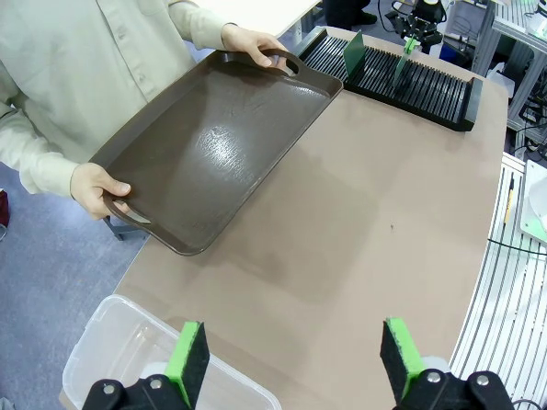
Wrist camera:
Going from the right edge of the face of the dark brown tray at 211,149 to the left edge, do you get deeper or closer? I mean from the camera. deeper
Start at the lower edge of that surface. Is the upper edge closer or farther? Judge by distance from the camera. farther
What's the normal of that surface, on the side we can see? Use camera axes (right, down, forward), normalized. [-0.11, -0.51, -0.85]
